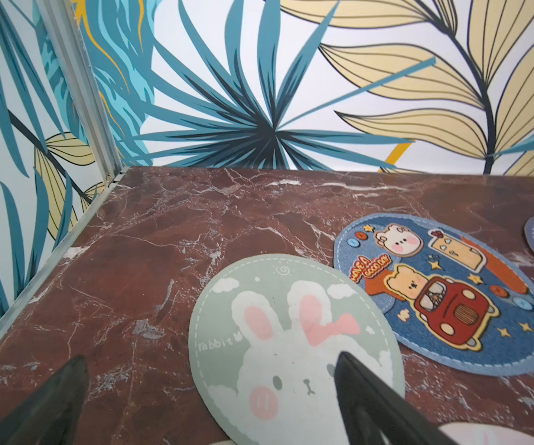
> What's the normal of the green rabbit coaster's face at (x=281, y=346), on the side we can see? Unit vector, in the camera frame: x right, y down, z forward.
[0.08, -0.76, -0.65]
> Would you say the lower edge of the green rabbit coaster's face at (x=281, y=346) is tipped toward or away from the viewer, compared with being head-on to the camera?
Toward.
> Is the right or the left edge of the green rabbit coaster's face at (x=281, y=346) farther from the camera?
The right edge.
